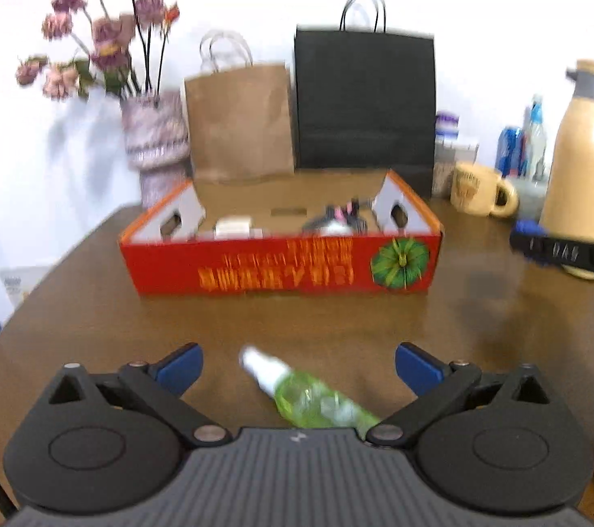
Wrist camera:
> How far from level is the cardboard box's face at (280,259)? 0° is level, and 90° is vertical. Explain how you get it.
Normal (right, down, forward): [-0.04, 0.55, -0.83]
Up: [-0.05, -0.86, -0.51]
Result: 88 degrees
